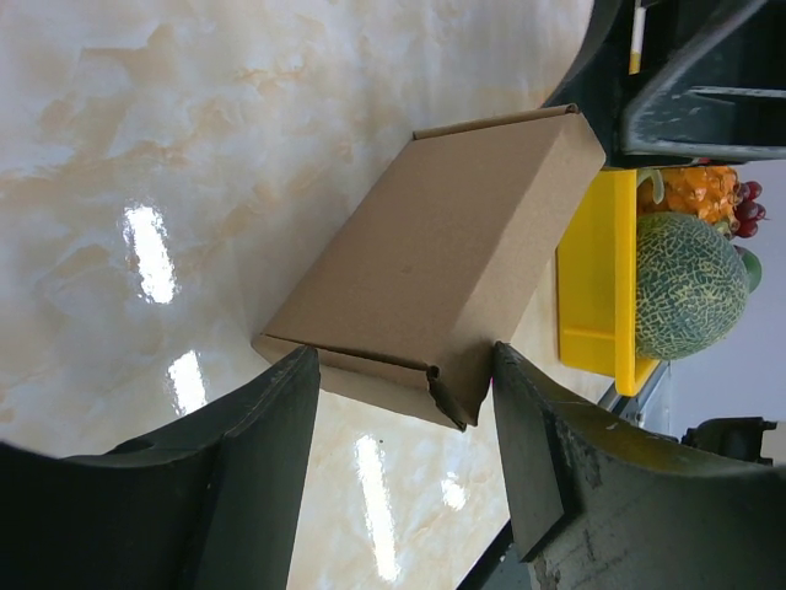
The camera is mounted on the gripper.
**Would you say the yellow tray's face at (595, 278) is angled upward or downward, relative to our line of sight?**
Down.

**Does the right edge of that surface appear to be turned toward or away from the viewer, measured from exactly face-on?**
Toward.

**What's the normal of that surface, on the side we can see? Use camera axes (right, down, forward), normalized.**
[-0.80, 0.19, -0.57]

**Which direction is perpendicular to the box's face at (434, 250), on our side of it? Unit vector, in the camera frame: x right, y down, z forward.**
[-0.45, -0.68, -0.58]

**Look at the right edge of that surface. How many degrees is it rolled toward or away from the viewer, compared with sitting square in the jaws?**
Toward by 25°.

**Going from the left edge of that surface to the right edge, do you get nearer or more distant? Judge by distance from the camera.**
Nearer.

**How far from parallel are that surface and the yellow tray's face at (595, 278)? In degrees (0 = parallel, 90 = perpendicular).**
56°.

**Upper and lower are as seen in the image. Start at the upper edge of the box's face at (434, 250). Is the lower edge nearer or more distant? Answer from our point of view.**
Nearer.

